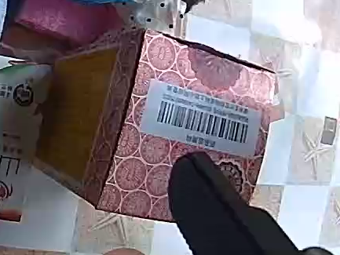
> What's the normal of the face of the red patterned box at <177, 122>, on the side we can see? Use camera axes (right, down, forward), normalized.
(0.50, 0.08, -0.86)
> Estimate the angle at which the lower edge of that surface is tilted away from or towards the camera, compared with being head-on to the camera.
Away from the camera by 4 degrees
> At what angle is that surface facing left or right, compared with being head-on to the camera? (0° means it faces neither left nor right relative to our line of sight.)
Right by 31 degrees
